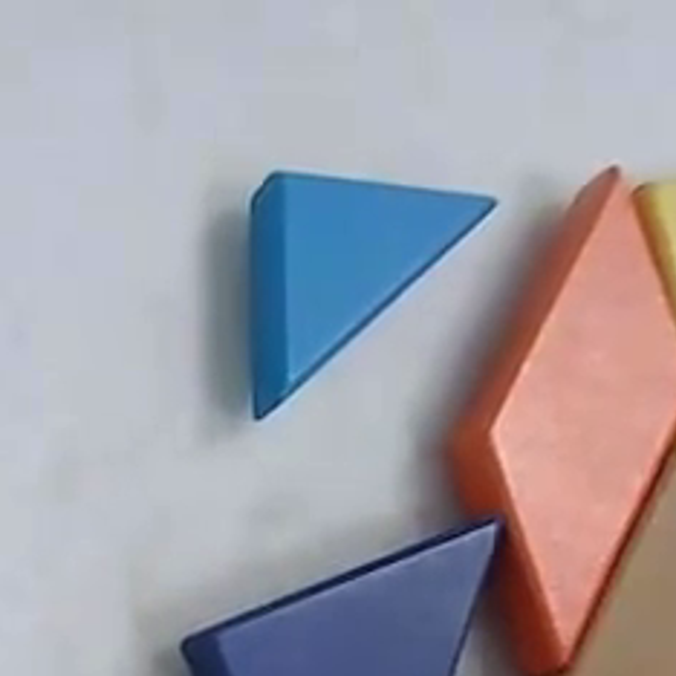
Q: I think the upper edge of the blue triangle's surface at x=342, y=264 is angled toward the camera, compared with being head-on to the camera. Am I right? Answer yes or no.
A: no
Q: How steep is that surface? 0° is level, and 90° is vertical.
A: 3°
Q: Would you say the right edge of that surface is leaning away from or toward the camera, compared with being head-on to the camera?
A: away
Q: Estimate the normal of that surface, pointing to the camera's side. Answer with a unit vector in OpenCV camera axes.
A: x=0.49, y=-0.34, z=-0.80
